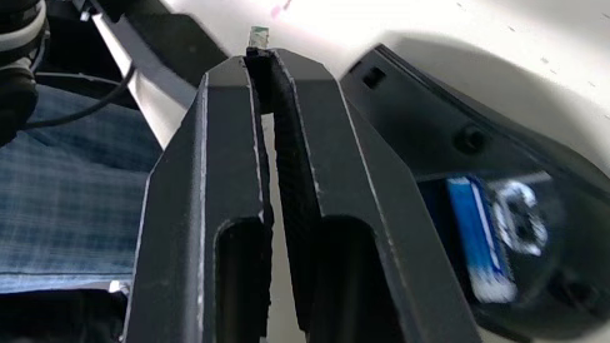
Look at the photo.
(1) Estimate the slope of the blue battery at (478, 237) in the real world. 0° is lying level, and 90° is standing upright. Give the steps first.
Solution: Ends: upper (460, 177); lower (498, 303)
Axis, lower to upper (right, down, forward): (-0.18, -0.98, 0.07)
Up: (-0.68, -0.06, -0.73)
Result: 7°.
